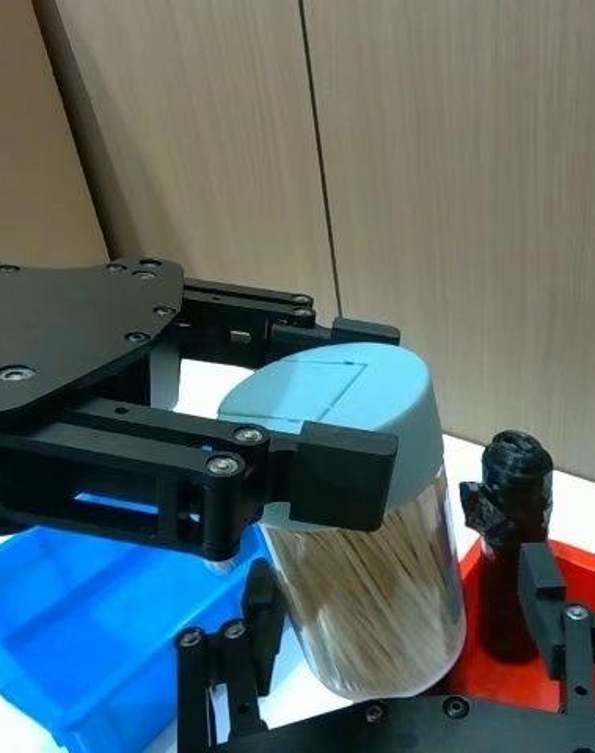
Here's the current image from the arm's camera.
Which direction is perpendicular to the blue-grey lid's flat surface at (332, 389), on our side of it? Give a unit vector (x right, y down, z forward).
x=-0.14, y=-0.88, z=-0.45
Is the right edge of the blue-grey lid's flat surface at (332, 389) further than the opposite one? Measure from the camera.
No.
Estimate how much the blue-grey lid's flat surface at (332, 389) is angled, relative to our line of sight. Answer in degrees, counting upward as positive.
61
